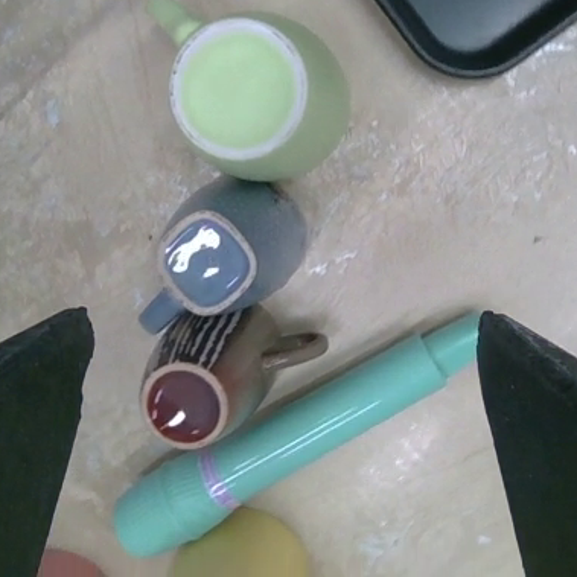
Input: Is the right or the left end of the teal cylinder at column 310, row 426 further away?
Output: Left
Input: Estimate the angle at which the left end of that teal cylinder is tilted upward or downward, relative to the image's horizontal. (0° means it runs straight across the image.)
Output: 30 degrees down
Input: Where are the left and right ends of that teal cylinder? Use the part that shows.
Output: column 117, row 536 and column 485, row 325
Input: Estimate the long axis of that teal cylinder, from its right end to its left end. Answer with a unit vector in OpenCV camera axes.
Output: [-0.85, 0.50, 0.15]
